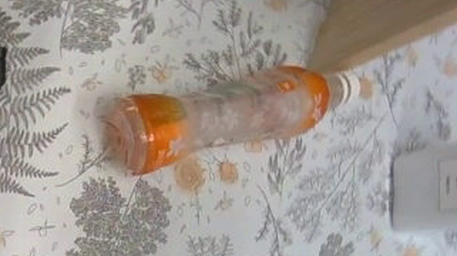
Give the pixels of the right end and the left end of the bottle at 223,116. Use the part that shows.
358,85 and 106,142
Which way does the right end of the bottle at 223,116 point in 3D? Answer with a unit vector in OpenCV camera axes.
[0.80, -0.17, 0.58]
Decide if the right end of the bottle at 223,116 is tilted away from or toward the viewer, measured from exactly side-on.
away
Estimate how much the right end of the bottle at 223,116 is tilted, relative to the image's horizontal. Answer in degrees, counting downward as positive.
-13
